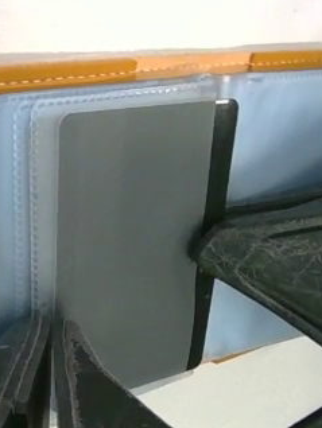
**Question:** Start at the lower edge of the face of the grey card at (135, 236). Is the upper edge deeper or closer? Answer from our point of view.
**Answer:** closer

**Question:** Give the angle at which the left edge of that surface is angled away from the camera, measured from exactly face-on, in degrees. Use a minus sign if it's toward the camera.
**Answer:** -40

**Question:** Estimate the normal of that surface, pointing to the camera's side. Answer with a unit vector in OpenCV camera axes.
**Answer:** [0.64, 0.27, -0.72]

